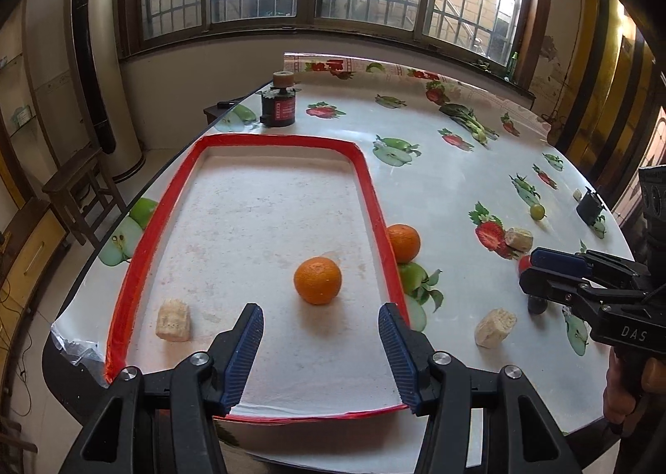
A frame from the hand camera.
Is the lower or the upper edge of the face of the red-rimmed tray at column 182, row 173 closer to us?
lower

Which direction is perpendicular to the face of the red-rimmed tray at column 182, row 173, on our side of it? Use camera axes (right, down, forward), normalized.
(0.17, -0.65, -0.75)

